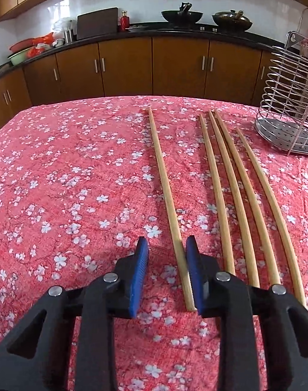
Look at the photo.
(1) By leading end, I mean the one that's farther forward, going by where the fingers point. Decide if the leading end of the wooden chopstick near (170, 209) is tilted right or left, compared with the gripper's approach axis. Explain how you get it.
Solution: Ends: upper (149, 107); lower (192, 311)
Axis, lower to upper (right, down, forward): x=-0.12, y=-0.77, z=0.63
Fingers: x=0.06, y=-0.27, z=0.96
Result: Left
